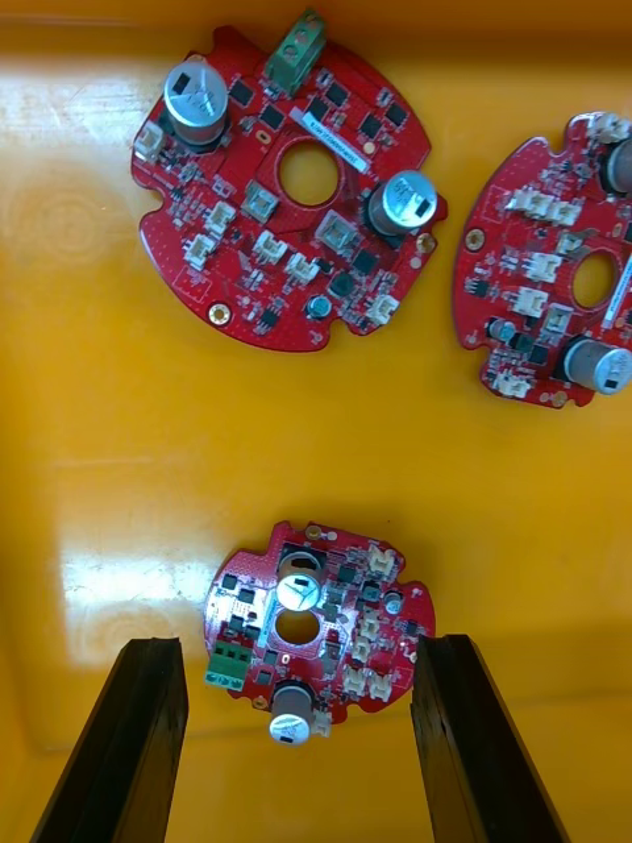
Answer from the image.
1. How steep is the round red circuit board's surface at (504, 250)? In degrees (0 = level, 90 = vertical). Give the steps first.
Normal (right, down, forward): (0.28, 0.36, -0.89)
Up: (0.12, 0.33, -0.94)
Result: 9°
